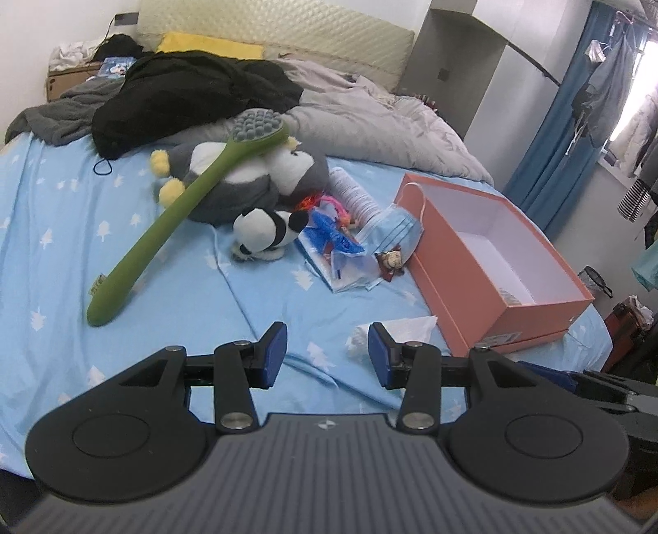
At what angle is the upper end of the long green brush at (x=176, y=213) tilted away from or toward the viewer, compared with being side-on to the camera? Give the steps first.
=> Ends: upper (x=279, y=114); lower (x=90, y=324)
Axis, lower to upper (right, down, forward): [0.40, -0.75, 0.52]
Result: 28 degrees away
